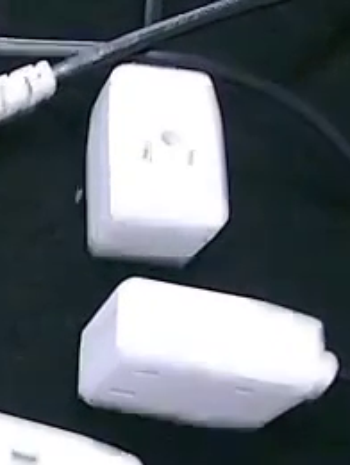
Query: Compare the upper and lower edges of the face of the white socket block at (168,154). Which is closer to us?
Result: Lower
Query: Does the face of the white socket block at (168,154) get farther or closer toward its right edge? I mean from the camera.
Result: Farther
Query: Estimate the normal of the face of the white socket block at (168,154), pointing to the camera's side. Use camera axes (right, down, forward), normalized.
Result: (0.34, -0.50, -0.80)
